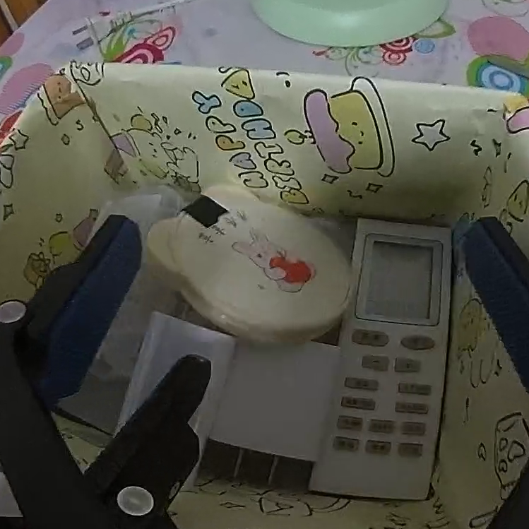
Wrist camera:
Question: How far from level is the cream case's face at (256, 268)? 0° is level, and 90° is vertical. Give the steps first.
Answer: Normal (right, down, forward): x=0.32, y=-0.71, z=-0.63
Up: x=-0.17, y=-0.40, z=-0.90
Result: 37°.

